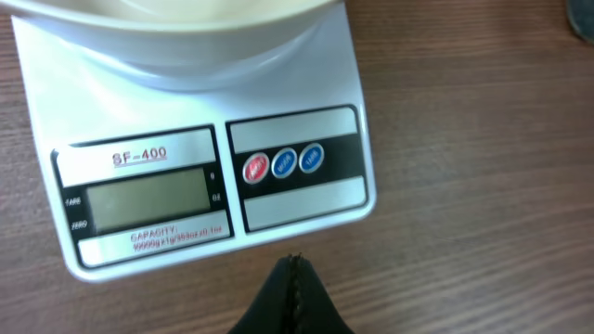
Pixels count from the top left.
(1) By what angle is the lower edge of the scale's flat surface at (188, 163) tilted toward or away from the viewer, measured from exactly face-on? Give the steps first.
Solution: Normal (right, down, forward): x=0.25, y=0.04, z=-0.97
Result: away by 2°
